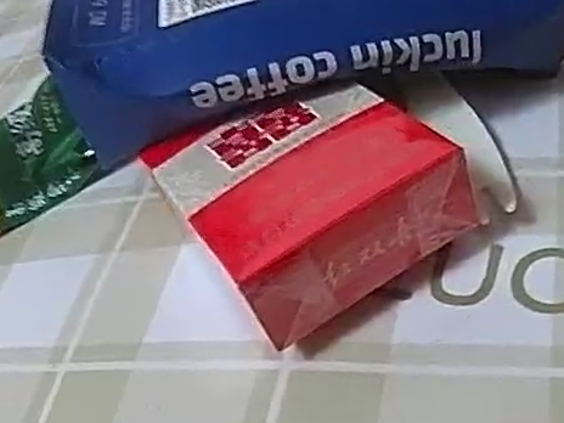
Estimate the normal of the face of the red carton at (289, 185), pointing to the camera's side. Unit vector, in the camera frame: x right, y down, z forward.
[-0.34, -0.72, -0.61]
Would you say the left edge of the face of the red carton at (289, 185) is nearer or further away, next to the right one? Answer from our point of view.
Further away
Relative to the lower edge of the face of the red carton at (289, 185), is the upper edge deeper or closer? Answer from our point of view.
Deeper
